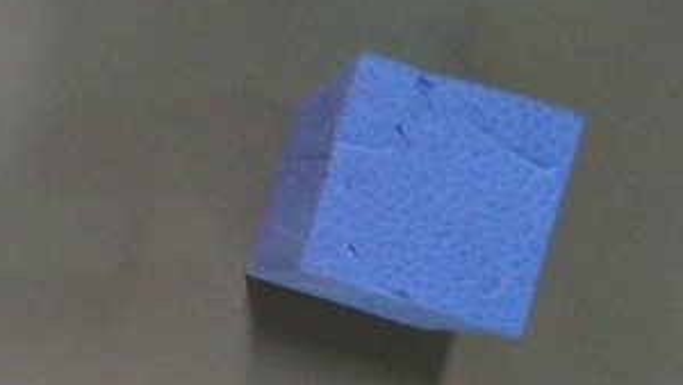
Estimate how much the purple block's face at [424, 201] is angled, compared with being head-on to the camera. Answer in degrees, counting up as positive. 4
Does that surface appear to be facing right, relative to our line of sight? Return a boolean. true
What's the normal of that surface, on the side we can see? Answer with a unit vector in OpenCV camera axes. [0.35, -0.07, -0.93]
